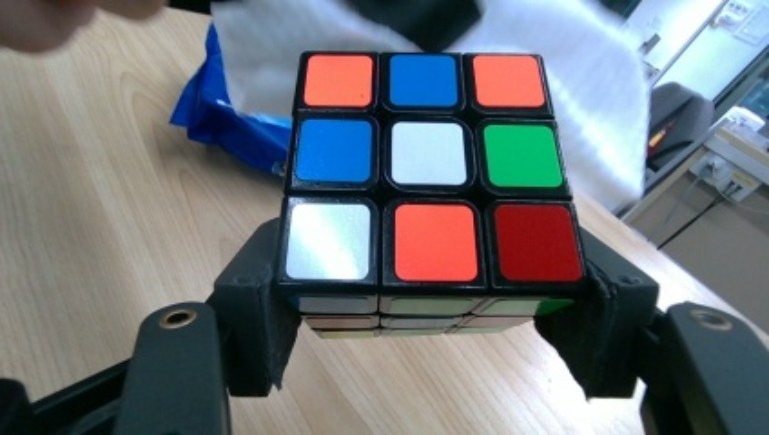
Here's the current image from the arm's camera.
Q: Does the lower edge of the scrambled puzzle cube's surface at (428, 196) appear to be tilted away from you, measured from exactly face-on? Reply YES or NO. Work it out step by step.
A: Normal (right, down, forward): x=0.01, y=-0.32, z=-0.95
Result: NO
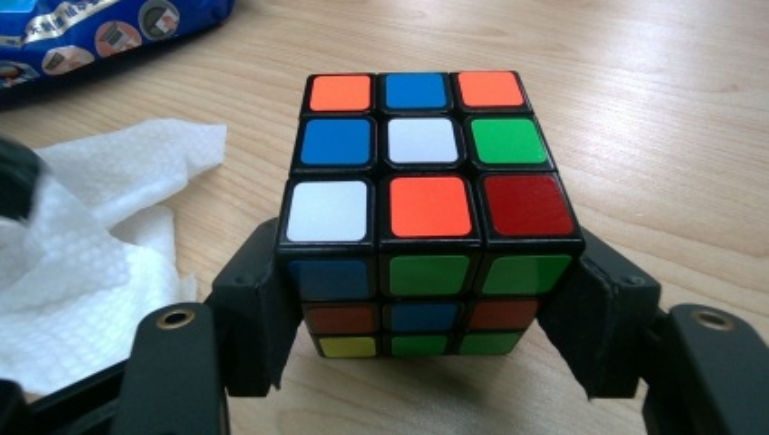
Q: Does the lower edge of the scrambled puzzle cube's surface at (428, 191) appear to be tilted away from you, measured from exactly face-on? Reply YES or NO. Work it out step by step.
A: Normal (right, down, forward): x=0.00, y=-0.56, z=-0.83
Result: NO
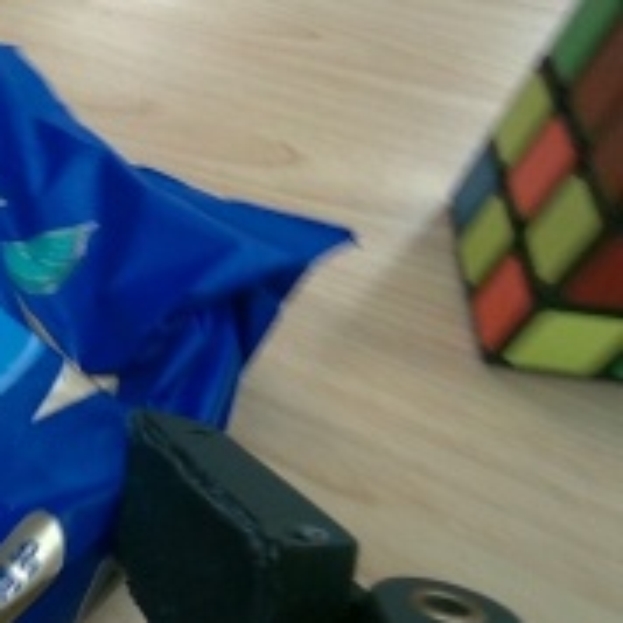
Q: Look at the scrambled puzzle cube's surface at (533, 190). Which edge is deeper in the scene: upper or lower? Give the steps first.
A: Normal (right, down, forward): x=-0.94, y=-0.16, z=-0.29
Result: Upper.
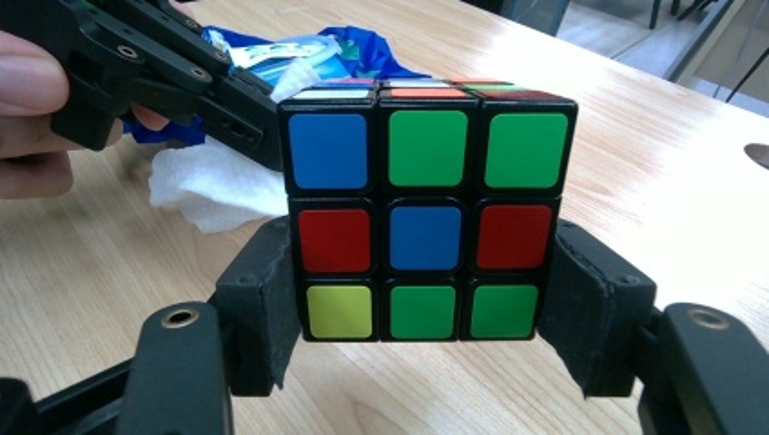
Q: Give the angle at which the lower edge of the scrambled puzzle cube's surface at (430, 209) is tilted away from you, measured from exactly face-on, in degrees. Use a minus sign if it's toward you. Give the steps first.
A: Normal (right, down, forward): x=0.01, y=0.37, z=-0.93
Result: 20
